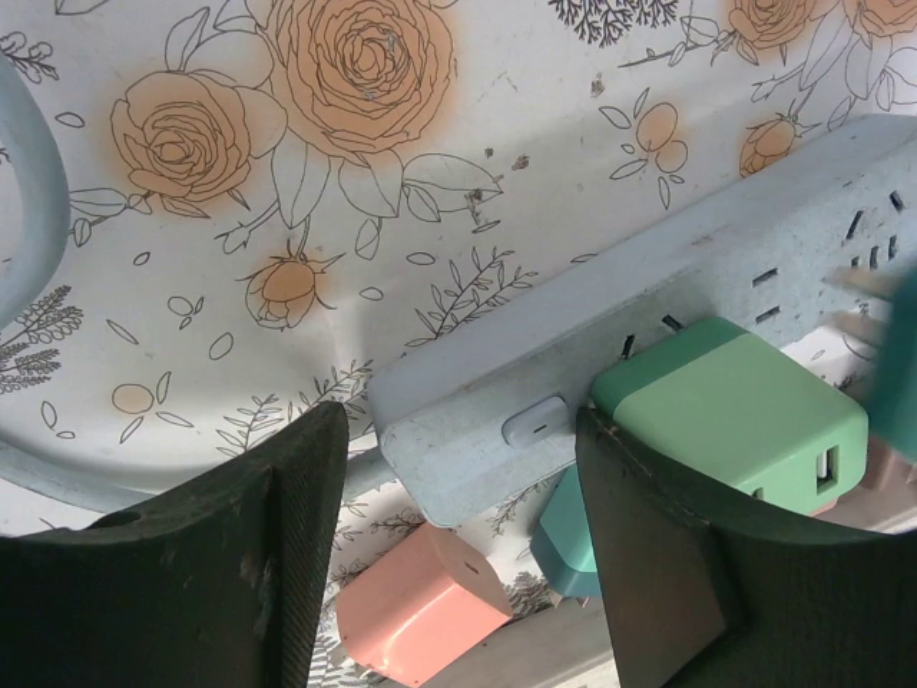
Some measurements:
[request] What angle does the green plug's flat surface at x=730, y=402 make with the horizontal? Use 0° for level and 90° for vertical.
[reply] 87 degrees
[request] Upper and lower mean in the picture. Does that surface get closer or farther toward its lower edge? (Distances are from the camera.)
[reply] closer
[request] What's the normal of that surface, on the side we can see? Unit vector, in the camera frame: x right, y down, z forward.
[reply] [-0.34, -0.73, -0.60]
